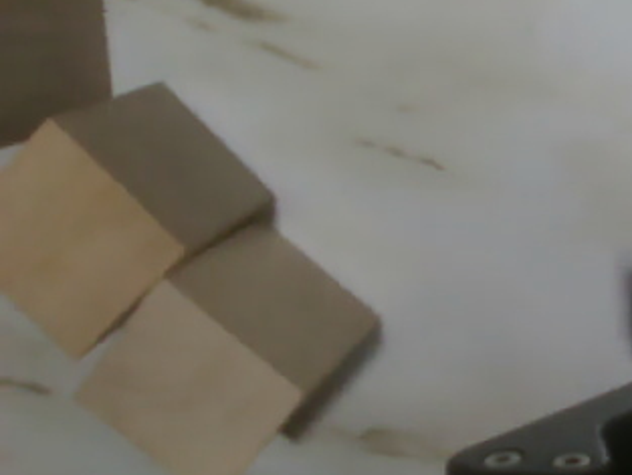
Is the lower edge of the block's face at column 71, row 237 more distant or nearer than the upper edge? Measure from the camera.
more distant
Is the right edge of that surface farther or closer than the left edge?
closer
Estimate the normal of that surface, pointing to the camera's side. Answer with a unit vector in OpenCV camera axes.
[-0.41, 0.33, -0.85]
